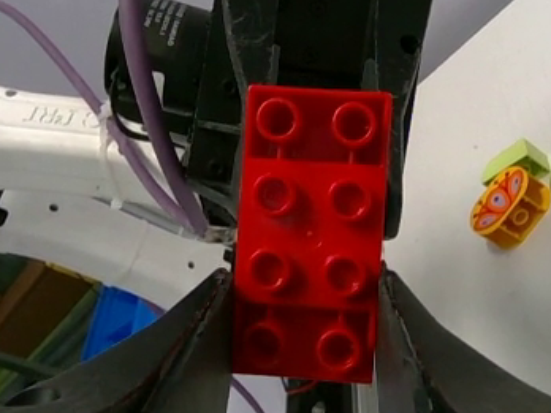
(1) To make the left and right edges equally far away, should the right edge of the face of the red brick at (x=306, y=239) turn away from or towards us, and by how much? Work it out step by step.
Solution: Normal (right, down, forward): (-0.09, 0.00, -1.00)
Result: Turn it away from us by 2 degrees.
